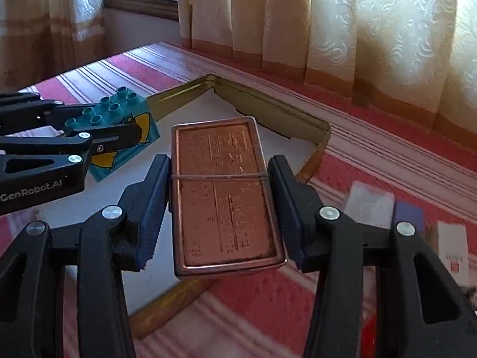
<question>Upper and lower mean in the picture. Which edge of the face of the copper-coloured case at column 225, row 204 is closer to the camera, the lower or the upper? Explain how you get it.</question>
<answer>Normal (right, down, forward): (-0.02, -0.50, -0.87)
Result: lower</answer>
